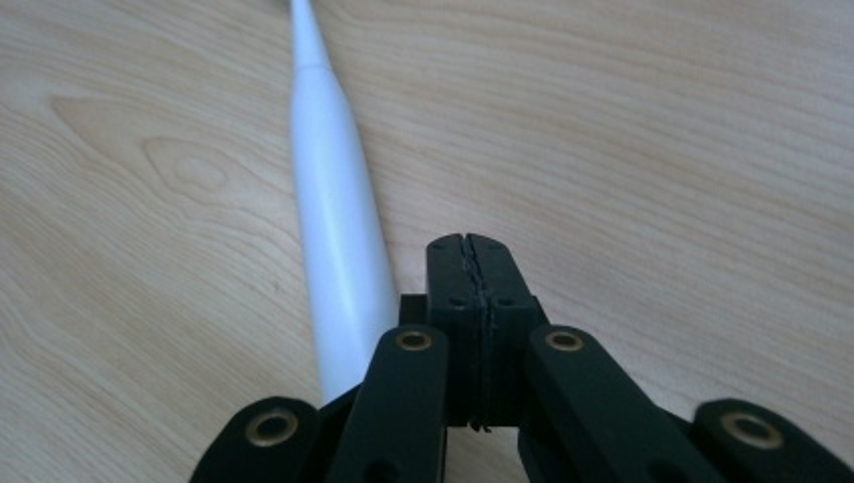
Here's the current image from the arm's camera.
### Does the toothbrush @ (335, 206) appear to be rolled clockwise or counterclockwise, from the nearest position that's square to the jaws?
counterclockwise

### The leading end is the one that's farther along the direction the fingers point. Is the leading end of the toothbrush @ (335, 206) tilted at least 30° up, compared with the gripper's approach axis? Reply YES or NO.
YES

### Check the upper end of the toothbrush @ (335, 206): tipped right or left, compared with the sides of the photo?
left

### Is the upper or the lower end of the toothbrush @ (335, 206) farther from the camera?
the upper end

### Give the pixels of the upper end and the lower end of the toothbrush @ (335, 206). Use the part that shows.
(302, 0) and (367, 395)

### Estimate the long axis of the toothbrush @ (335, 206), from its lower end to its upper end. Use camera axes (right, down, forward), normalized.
x=-0.23, y=-0.89, z=0.40

